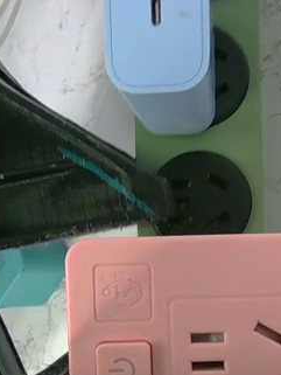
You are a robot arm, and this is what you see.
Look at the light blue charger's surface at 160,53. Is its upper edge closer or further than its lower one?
Further.
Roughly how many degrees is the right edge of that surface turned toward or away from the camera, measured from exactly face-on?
7° toward the camera.
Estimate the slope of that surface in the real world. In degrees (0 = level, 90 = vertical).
36°.
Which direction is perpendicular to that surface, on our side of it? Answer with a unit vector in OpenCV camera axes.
[-0.17, -0.13, -0.98]
